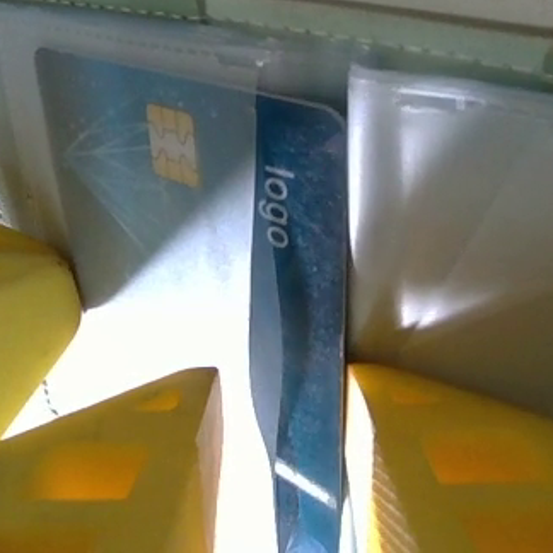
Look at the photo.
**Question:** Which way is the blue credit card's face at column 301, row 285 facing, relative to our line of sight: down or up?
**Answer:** down

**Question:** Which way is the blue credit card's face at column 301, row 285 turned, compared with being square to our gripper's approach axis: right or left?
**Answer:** left

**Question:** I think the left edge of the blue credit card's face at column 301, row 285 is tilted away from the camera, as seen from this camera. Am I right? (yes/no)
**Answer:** yes

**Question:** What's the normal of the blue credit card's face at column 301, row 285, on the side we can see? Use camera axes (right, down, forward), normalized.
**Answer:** (-0.60, 0.43, -0.68)

